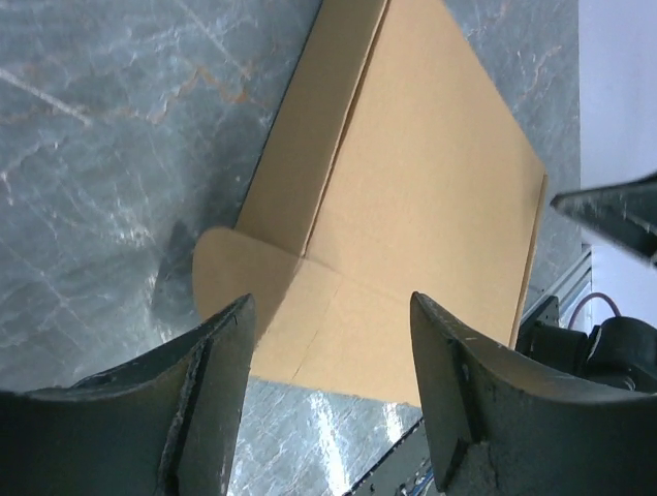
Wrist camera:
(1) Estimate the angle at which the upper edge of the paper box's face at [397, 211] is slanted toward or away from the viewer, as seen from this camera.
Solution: toward the viewer by 5 degrees
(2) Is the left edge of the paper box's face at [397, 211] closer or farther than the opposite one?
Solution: closer
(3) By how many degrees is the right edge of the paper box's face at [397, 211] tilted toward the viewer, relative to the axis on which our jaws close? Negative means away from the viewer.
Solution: -43
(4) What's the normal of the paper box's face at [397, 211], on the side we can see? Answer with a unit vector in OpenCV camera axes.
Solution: (0.67, 0.11, -0.73)
